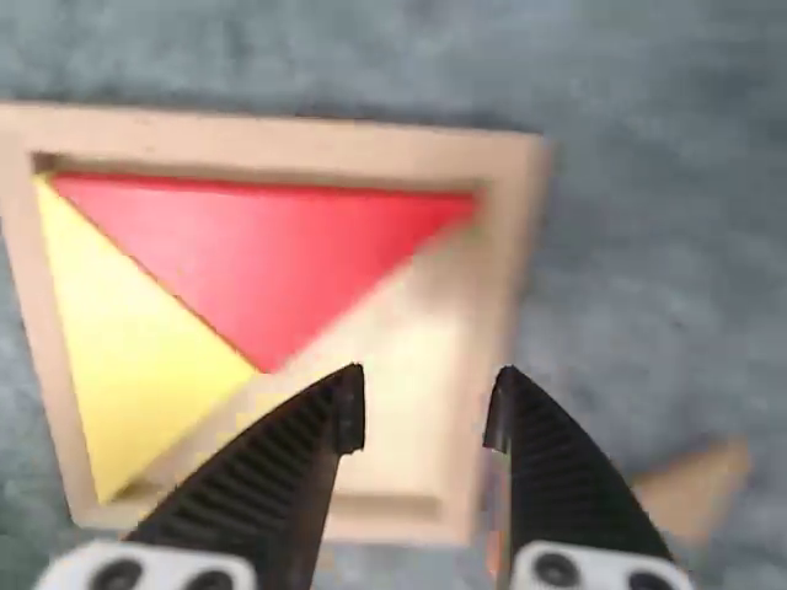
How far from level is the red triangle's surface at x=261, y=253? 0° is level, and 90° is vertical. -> 1 degree.
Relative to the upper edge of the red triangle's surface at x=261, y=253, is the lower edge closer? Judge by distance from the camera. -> No.
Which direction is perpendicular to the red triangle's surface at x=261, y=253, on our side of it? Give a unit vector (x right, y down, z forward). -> (-0.05, 0.42, -0.91)
